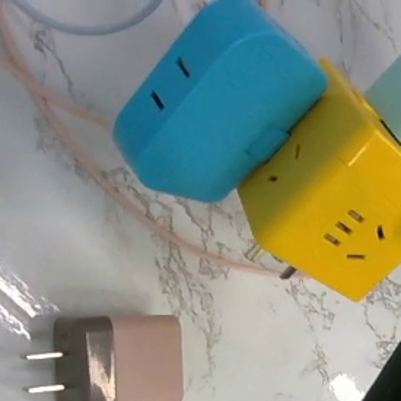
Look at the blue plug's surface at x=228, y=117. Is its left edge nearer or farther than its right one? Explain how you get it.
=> Normal (right, down, forward): x=0.45, y=0.65, z=-0.61
Result: Nearer.
